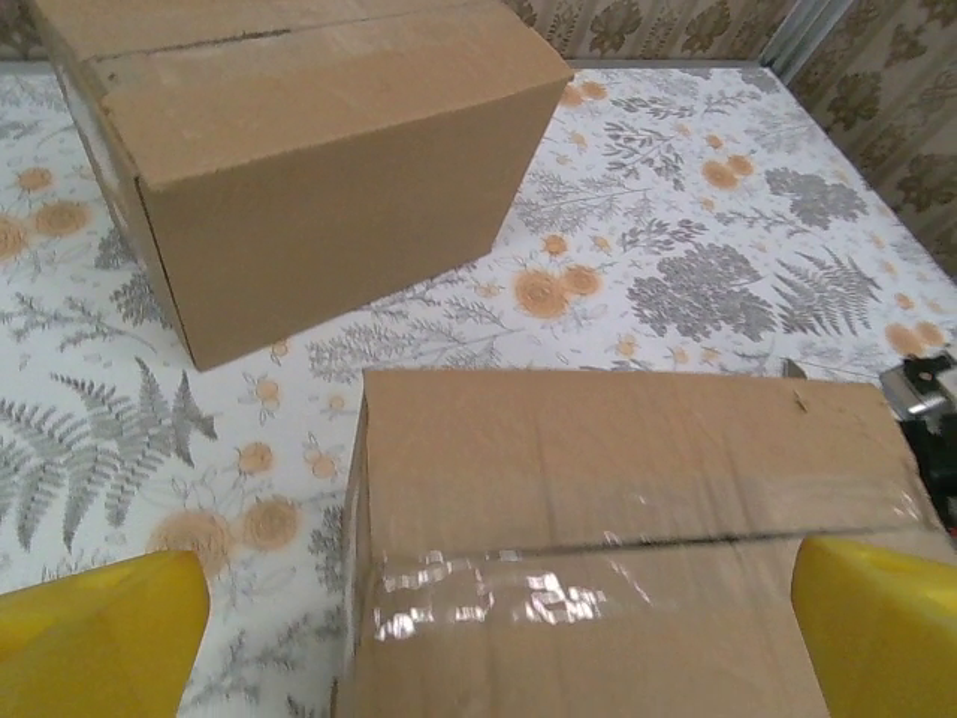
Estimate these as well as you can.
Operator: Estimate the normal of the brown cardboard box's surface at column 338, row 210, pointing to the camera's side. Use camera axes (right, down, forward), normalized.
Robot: [0.56, 0.79, -0.25]
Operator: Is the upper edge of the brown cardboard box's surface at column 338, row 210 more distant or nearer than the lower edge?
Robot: nearer
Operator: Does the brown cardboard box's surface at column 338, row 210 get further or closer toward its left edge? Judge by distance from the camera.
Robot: closer
